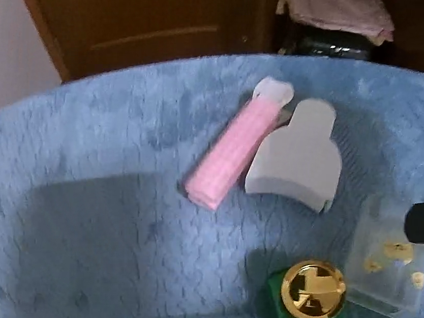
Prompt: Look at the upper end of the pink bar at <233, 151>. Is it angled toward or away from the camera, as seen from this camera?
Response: Away

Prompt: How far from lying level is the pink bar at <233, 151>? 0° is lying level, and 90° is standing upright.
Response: 3°

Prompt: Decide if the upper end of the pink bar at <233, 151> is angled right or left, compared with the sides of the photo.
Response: Right

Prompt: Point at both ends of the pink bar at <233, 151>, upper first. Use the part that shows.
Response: <270, 98> and <198, 205>

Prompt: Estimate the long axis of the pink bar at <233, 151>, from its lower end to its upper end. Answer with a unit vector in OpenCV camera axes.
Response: (0.50, -0.75, 0.42)

